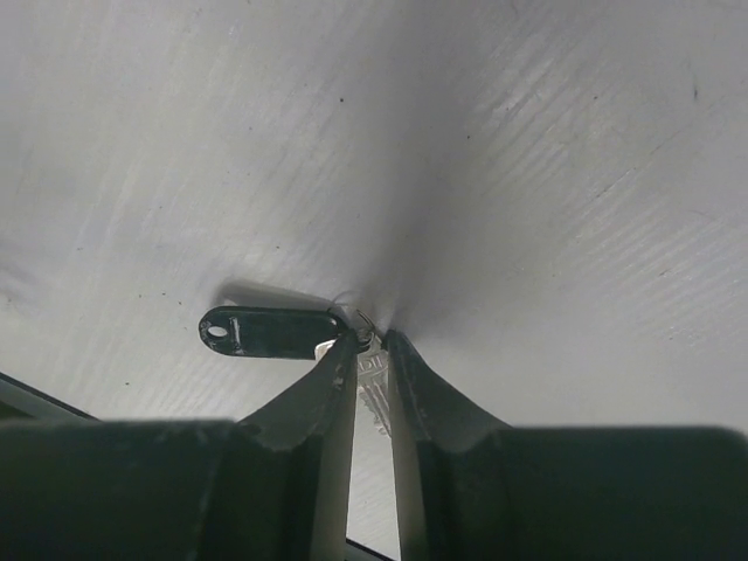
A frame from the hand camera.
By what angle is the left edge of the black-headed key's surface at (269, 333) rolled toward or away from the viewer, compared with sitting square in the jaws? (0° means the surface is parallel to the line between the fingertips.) 3 deg away
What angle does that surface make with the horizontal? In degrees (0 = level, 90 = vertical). 5 deg
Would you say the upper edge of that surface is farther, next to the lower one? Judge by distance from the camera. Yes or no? no
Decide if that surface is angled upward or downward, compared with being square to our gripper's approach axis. up
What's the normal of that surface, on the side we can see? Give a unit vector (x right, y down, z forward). (-0.05, 0.50, -0.86)
